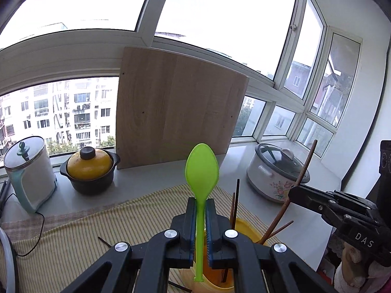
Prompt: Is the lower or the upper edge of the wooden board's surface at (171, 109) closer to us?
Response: Upper.

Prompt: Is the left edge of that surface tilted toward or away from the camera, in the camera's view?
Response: Toward.

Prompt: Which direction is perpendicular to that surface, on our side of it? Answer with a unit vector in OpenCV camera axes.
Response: x=0.55, y=0.45, z=-0.71

